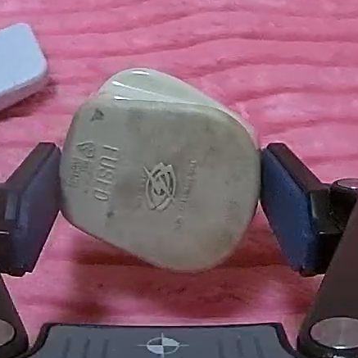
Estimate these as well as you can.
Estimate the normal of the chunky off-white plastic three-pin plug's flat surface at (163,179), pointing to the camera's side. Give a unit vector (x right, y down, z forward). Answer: [-0.11, 0.24, -0.96]
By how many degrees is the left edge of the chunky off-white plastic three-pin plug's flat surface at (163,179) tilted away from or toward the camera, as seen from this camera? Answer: Away by 8°.
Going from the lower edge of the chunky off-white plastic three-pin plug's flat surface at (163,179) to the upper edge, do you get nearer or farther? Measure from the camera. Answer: Nearer.
